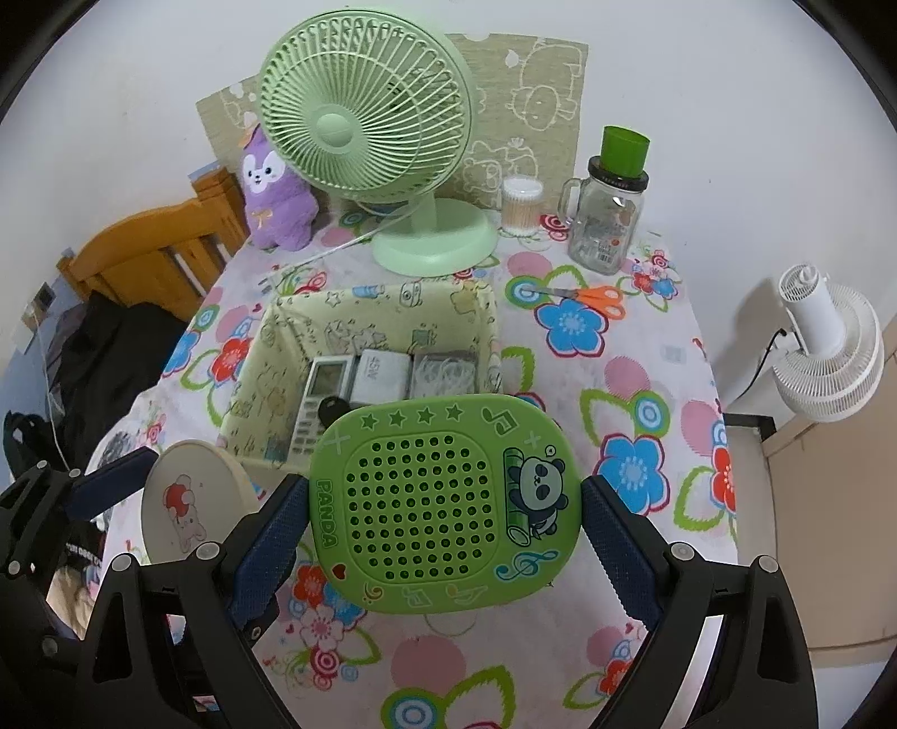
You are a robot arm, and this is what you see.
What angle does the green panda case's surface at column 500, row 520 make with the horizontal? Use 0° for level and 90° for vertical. 15 deg
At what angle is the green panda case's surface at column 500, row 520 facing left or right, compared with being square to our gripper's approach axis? 0 deg
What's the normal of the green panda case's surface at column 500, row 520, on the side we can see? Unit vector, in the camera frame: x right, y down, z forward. [0.01, -0.34, -0.94]
